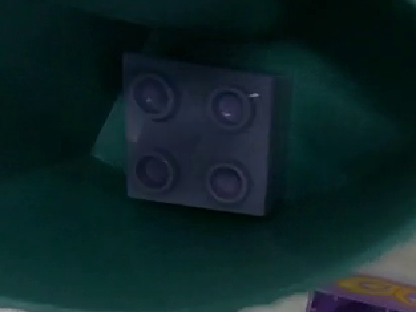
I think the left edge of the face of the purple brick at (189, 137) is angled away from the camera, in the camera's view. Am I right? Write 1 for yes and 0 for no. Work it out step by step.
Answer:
Normal (right, down, forward): [-0.31, 0.09, -0.95]
Result: 1
